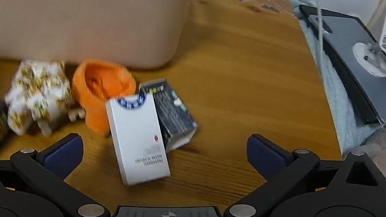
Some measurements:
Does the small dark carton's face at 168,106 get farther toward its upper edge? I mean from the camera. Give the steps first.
Normal (right, down, forward): [0.27, -0.59, -0.76]
Result: yep
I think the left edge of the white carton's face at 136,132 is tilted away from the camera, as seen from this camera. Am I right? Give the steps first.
Normal (right, down, forward): [0.35, -0.23, -0.91]
Result: nope
